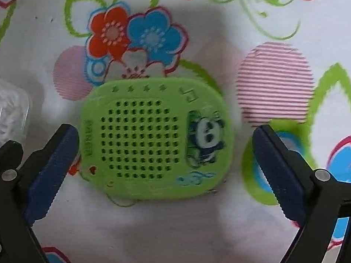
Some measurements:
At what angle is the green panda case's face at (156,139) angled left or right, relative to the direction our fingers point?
6° left.
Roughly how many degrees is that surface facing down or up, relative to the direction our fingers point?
29° up.
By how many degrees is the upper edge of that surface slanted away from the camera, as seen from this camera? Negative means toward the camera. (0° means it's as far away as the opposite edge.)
-4
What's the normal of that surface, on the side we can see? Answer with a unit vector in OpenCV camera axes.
(-0.04, 0.04, -1.00)
